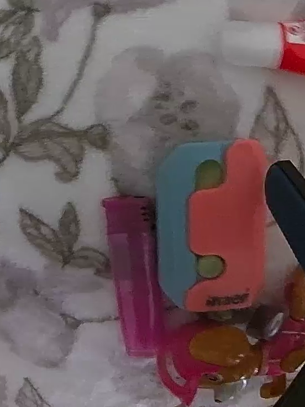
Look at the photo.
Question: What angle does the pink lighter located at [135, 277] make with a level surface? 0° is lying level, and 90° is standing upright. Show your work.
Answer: Ends: upper [124, 196]; lower [147, 357]
Axis, lower to upper (right, down, forward): [-0.13, -0.98, -0.18]
Up: [-0.04, 0.19, -0.98]
Result: 0 degrees

